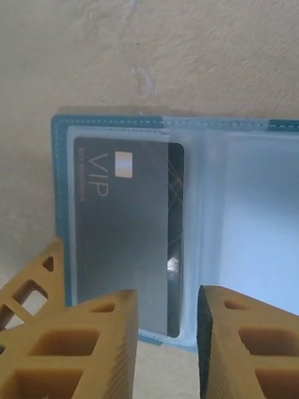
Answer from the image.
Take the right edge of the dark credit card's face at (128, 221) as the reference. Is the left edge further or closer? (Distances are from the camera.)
Further
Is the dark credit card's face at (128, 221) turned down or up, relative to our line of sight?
Down
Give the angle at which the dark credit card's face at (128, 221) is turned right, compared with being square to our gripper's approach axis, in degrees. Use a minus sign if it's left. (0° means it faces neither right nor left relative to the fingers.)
-24
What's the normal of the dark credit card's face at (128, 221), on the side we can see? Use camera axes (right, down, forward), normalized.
(-0.45, 0.20, -0.87)
